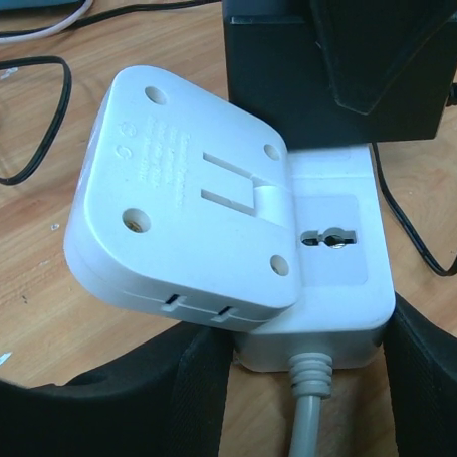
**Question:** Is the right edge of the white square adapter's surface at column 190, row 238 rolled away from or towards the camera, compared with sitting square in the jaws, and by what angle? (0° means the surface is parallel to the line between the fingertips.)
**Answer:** 38° away

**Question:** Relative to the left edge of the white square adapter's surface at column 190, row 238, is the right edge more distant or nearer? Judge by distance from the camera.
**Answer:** More distant

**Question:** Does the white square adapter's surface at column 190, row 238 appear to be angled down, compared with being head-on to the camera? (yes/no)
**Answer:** No

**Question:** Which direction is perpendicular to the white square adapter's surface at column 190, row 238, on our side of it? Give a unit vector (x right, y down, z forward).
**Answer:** (0.49, -0.50, -0.71)

